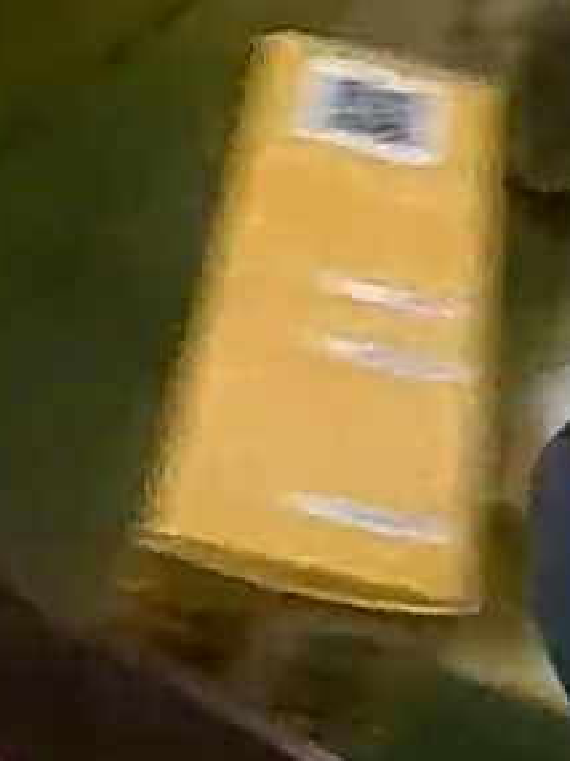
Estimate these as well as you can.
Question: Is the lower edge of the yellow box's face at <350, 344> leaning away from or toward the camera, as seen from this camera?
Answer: toward

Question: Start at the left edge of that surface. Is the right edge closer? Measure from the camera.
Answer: no

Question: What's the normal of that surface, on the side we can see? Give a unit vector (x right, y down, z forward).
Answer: [0.23, -0.67, -0.71]

